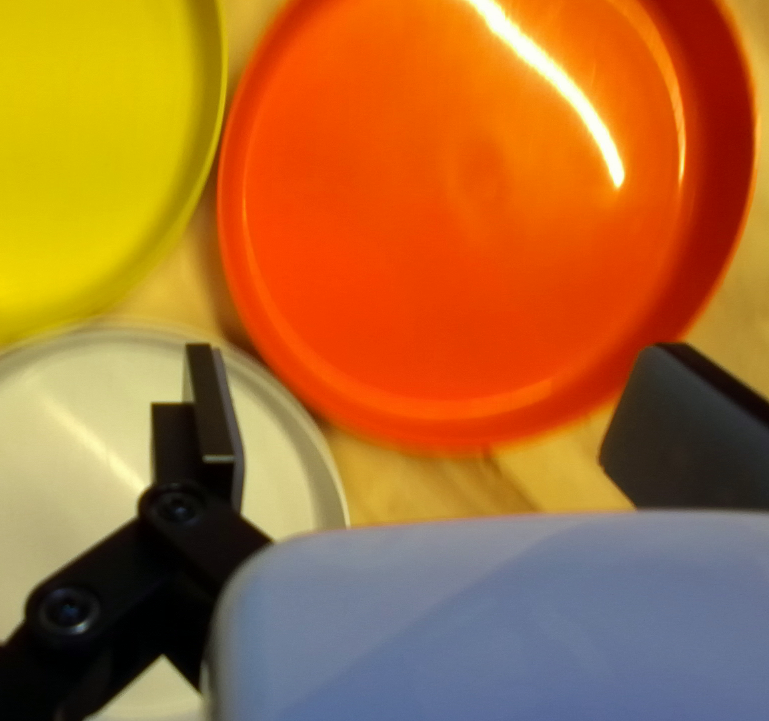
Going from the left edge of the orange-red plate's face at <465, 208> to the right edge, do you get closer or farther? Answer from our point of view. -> farther
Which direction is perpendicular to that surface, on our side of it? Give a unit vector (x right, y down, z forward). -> x=0.28, y=0.19, z=-0.94
